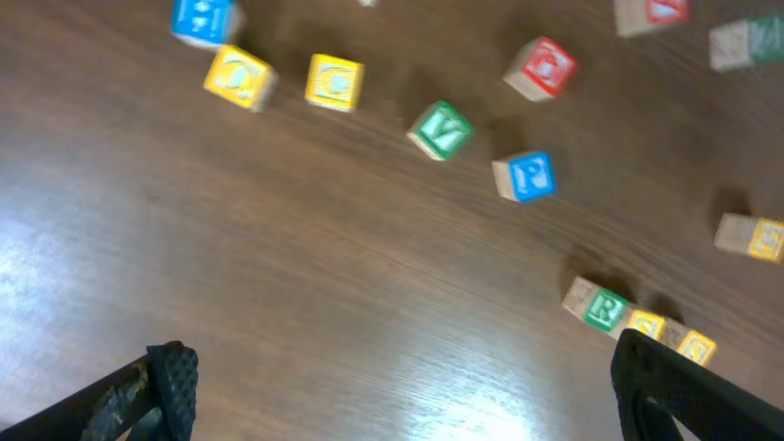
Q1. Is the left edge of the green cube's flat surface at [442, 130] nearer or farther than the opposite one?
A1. Nearer.

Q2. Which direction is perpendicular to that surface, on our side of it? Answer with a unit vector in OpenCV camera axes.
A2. [0.09, 0.16, -0.98]

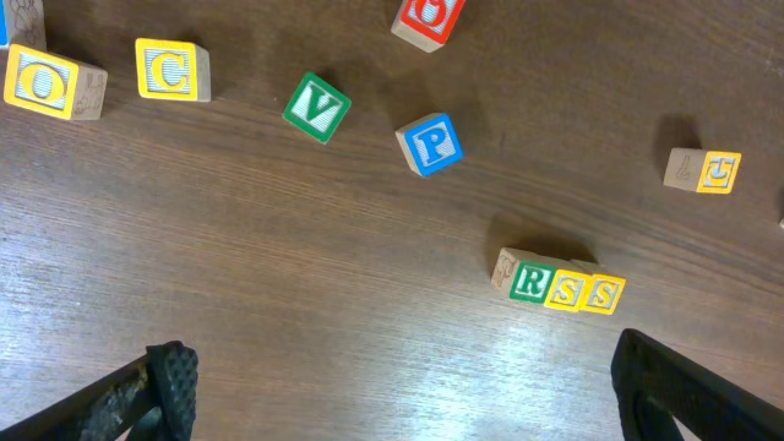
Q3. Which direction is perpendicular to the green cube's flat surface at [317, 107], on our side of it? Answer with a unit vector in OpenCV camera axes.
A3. [0.15, 0.25, -0.95]

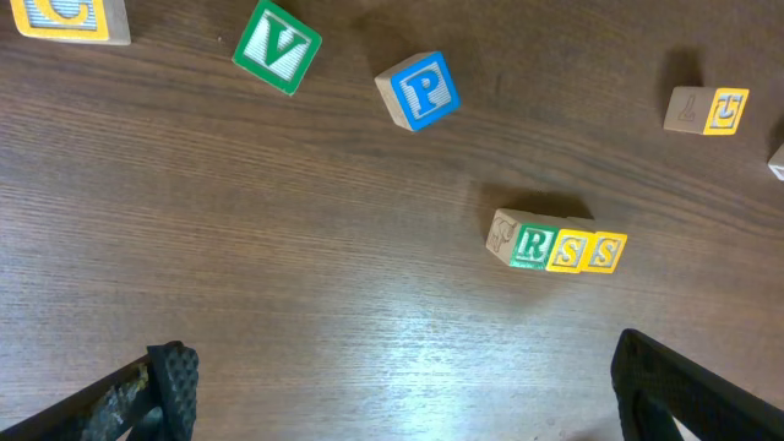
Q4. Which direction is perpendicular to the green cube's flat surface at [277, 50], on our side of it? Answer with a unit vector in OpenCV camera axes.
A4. [0.28, 0.34, -0.90]

